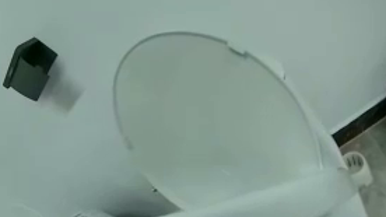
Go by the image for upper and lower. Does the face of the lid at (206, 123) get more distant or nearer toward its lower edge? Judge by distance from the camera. more distant
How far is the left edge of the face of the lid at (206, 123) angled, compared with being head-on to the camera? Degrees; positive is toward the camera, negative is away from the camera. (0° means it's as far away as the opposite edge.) -6
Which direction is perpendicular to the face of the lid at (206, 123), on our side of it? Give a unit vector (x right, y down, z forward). (-0.14, 0.37, -0.92)
